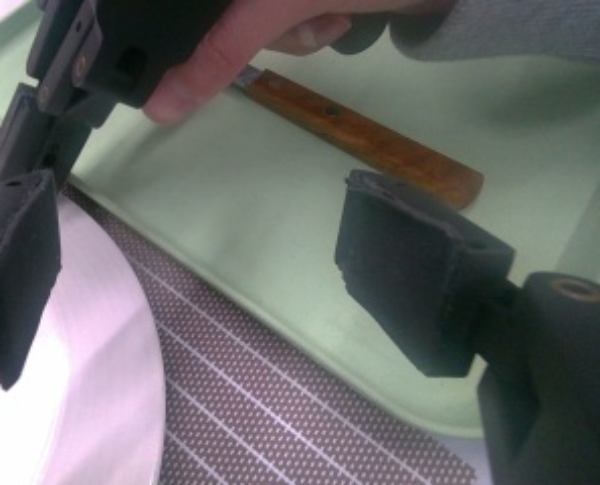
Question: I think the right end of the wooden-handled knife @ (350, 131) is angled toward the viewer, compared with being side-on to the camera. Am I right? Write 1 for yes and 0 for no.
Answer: 1

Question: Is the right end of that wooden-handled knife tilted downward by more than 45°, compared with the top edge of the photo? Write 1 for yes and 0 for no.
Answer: 0

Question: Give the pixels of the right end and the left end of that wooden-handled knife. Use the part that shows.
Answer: (476, 197) and (238, 73)

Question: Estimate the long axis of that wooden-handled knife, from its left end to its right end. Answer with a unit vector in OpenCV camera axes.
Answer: (0.82, 0.55, -0.13)

